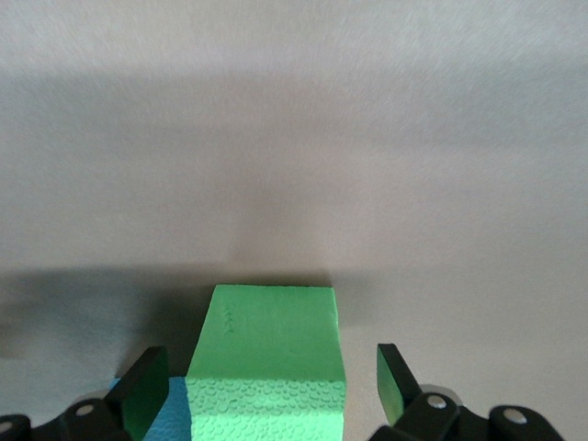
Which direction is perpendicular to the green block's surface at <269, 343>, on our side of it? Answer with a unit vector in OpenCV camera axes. [0.03, -0.93, -0.36]
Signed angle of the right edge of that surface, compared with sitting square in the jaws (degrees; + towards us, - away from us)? -2
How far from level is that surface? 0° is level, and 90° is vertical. 89 degrees.
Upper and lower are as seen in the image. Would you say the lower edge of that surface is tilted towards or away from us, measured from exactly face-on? Towards.
